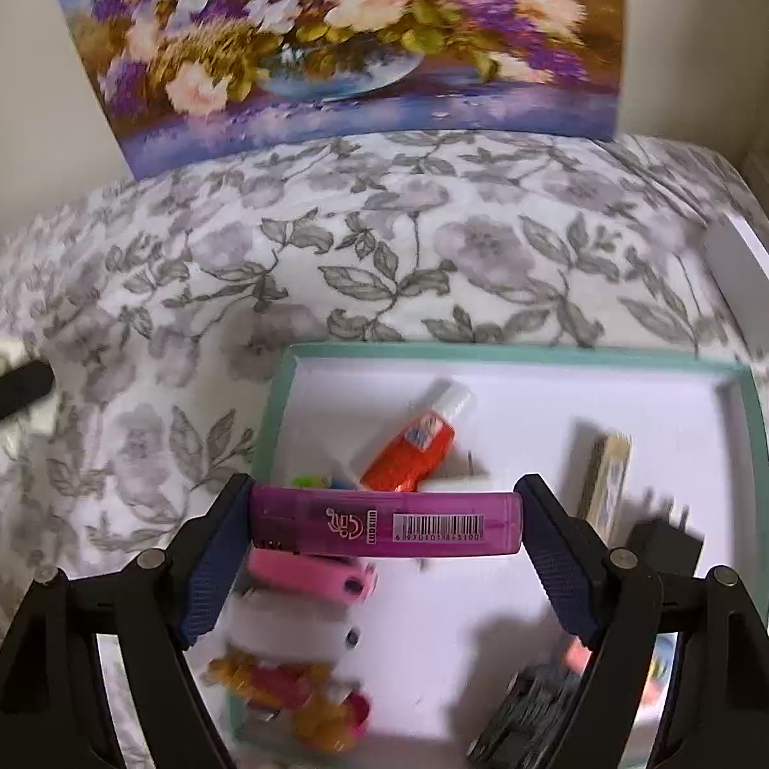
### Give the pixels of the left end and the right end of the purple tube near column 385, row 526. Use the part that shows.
column 249, row 517 and column 522, row 522

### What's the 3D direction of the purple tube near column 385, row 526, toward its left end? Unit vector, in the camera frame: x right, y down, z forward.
x=-1.00, y=-0.01, z=0.03

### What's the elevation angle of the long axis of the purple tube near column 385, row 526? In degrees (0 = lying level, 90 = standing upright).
7°

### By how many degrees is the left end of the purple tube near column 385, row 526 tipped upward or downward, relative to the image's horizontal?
Up by 1°

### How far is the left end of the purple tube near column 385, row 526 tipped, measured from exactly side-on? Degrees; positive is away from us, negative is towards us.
1

